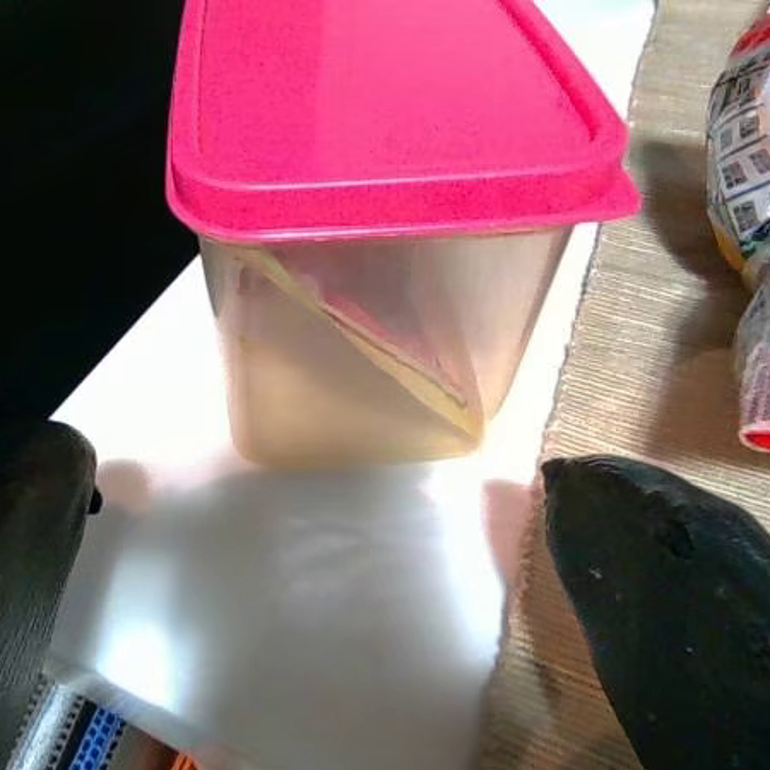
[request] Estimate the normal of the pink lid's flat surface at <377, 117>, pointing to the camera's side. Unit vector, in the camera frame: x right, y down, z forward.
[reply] [0.10, -0.65, -0.76]
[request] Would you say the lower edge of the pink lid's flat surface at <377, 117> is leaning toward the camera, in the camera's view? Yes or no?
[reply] Yes.
